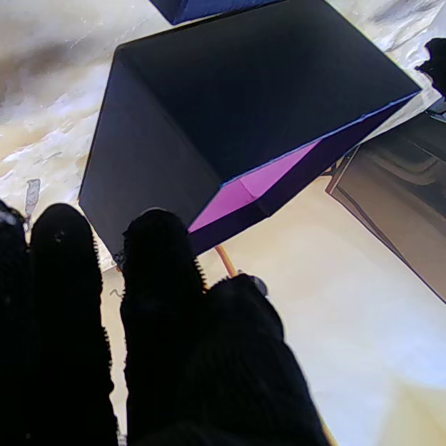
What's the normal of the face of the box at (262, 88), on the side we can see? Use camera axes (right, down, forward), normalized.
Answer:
(0.39, -0.48, -0.78)
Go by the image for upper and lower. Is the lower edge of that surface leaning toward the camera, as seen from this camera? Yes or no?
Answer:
yes
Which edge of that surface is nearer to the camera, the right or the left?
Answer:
the left edge
